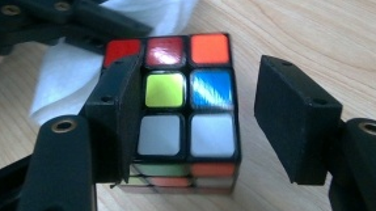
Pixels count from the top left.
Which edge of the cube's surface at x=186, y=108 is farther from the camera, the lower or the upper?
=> upper
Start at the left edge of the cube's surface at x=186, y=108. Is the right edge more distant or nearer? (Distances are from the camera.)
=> nearer
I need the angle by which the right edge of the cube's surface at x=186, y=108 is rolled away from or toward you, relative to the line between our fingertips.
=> toward by 11 degrees
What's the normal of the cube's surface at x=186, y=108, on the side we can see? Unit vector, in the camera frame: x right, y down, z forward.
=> x=-0.14, y=-0.39, z=-0.91
